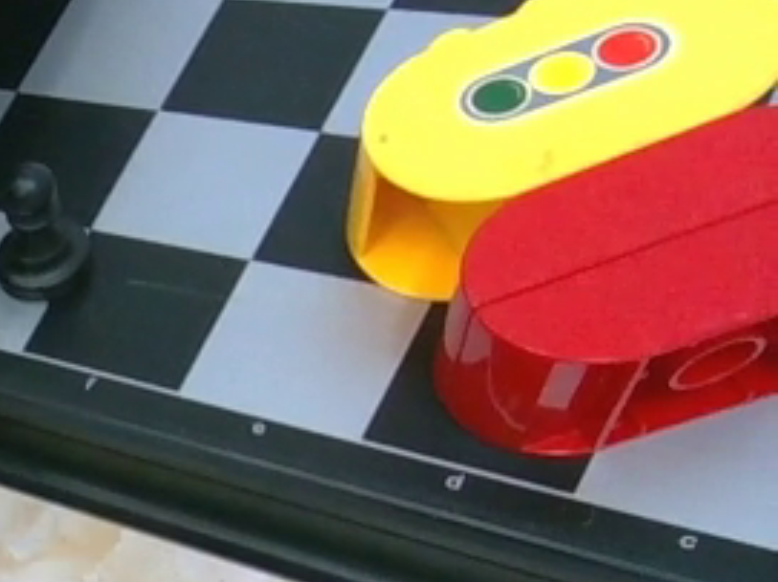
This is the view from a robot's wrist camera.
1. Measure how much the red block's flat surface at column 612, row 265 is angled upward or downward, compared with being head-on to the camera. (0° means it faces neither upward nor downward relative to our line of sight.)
33 degrees up
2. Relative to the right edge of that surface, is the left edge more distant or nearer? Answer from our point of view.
Nearer
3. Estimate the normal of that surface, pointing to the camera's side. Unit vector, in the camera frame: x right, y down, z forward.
(0.10, -0.53, -0.84)
